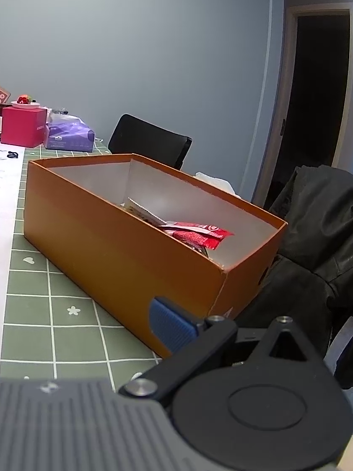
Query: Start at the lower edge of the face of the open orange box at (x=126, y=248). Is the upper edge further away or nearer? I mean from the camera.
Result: Nearer
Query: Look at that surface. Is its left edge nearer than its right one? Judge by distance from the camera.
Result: No
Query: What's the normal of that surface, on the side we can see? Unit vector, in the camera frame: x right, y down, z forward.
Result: [-0.55, 0.20, -0.81]
